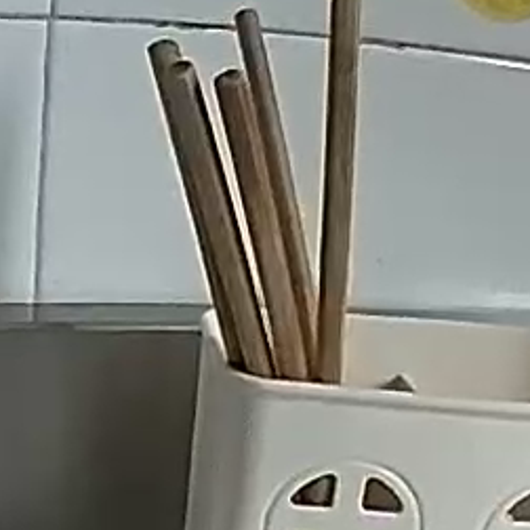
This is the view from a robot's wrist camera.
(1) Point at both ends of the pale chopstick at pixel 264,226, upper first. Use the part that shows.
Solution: 230,71 and 295,382
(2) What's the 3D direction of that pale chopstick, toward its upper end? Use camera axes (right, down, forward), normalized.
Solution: [-0.15, -0.76, -0.63]
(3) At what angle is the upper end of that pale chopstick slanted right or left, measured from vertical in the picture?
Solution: Left by 12 degrees
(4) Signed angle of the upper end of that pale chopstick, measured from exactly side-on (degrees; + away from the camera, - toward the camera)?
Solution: -38
